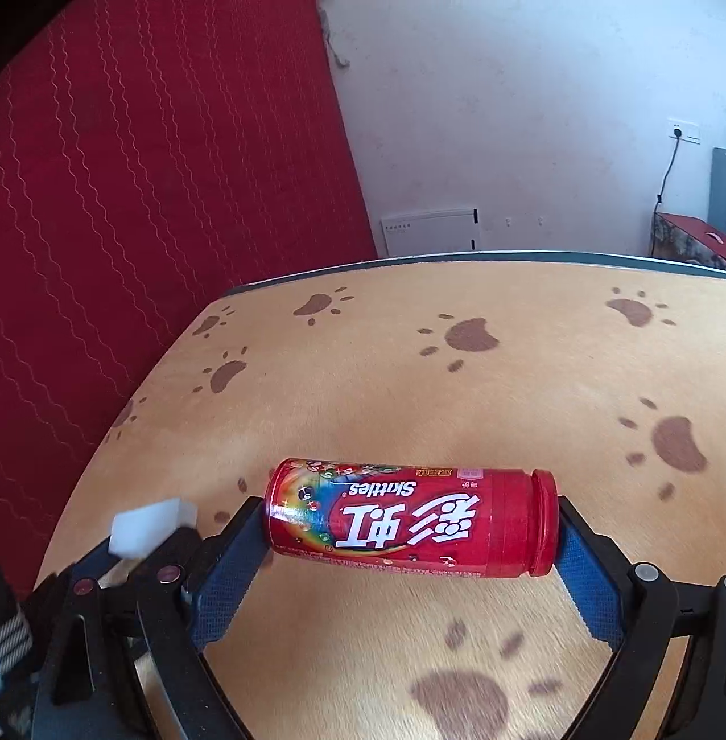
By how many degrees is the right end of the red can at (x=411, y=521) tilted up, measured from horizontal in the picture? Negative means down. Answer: -5
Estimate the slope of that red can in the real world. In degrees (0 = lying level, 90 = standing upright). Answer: 7°
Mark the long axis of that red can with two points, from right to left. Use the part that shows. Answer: (x=558, y=528) and (x=265, y=501)
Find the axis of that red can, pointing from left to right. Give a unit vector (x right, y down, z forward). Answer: x=0.96, y=0.03, z=-0.28
